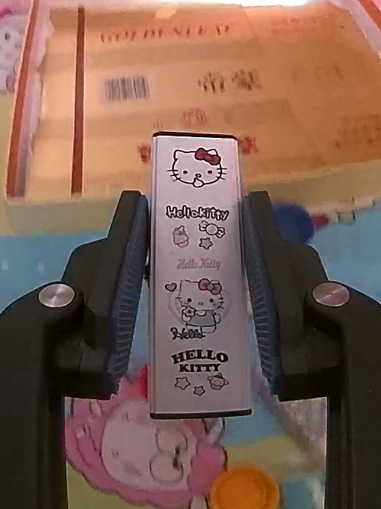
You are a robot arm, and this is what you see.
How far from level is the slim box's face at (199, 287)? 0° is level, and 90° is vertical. 16°.
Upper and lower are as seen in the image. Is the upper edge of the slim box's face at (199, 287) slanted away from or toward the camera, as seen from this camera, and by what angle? 7° away.
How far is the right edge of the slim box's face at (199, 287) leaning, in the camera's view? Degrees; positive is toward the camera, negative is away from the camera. -8
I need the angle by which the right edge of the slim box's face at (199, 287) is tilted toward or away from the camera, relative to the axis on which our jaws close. 7° away.
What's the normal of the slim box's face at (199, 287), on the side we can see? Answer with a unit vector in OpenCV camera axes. (0.12, -0.19, -0.97)
